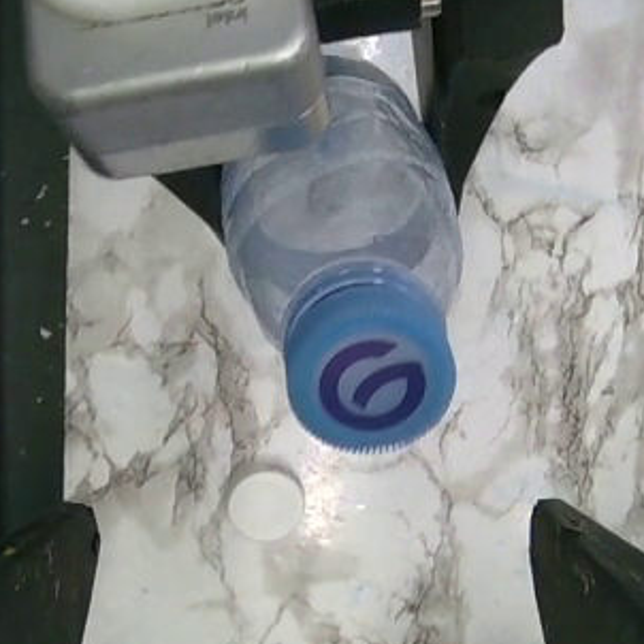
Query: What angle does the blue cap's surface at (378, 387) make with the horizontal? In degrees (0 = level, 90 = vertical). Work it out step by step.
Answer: Normal (right, down, forward): (0.06, 0.45, -0.89)
Up: (0.12, 0.23, -0.97)
Result: 14°
